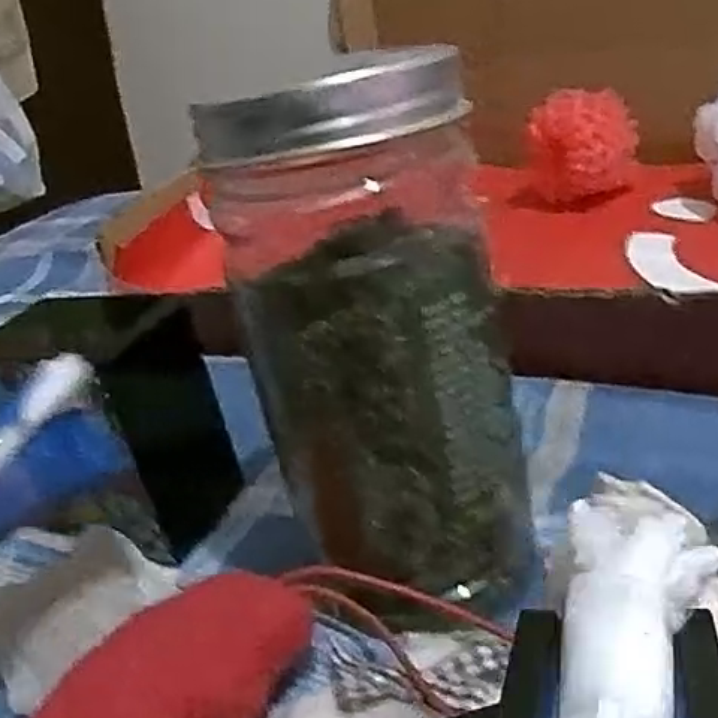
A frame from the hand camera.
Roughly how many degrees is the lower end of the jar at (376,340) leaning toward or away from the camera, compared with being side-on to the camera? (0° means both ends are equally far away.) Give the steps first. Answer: Ends: lower (438,617); upper (328,61)
Axis, upper to lower (right, down, forward): [0.20, 0.90, 0.38]
Result: Away by 24°.
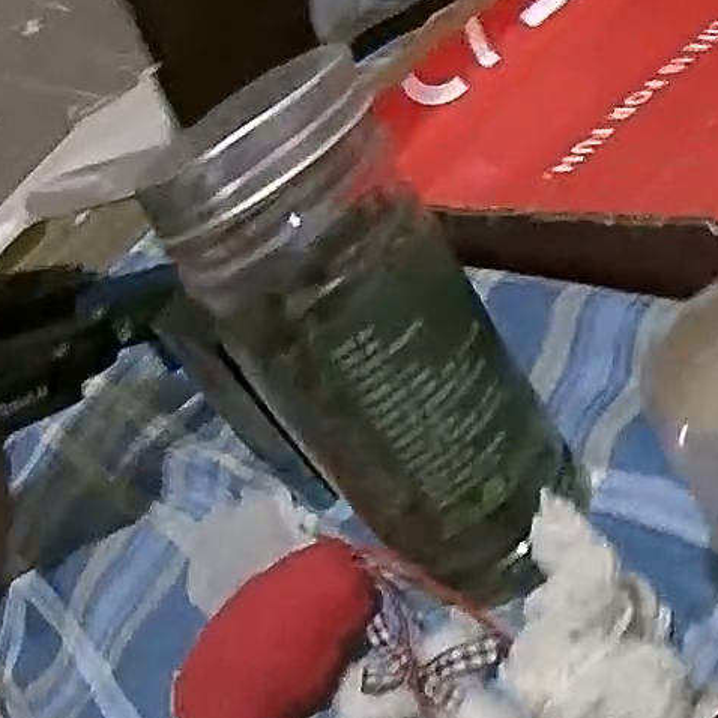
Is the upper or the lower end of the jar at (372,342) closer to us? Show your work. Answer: Ends: upper (243,88); lower (534,579)
Axis, lower to upper (right, down, forward): [-0.51, -0.76, -0.40]
Result: Upper.
